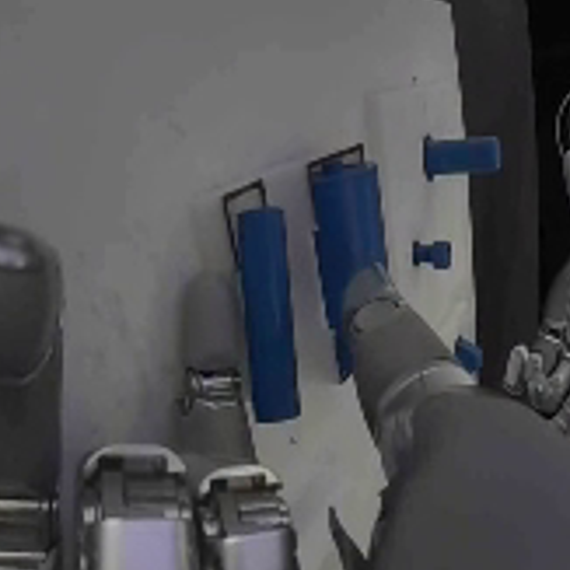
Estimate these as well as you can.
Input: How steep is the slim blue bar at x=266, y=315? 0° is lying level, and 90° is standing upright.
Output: 1°
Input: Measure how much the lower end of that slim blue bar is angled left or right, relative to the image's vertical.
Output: right by 5°
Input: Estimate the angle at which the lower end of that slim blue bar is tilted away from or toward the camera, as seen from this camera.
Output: away from the camera by 8°
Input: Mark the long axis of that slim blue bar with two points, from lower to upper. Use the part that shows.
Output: x=276, y=422 and x=258, y=207
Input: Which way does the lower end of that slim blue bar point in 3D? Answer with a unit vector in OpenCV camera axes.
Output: (0.09, 0.99, 0.09)
